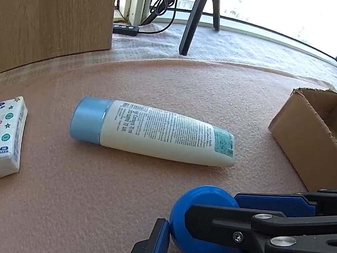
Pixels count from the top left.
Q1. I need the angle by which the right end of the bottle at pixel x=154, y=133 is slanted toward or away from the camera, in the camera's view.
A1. Away by 1 degree

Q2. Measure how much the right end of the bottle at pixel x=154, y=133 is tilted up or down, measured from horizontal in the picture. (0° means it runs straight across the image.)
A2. Down by 12 degrees

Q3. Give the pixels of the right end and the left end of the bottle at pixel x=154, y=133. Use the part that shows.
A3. x=236, y=153 and x=72, y=116

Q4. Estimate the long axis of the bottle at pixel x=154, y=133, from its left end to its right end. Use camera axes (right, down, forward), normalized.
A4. (0.97, 0.23, 0.07)

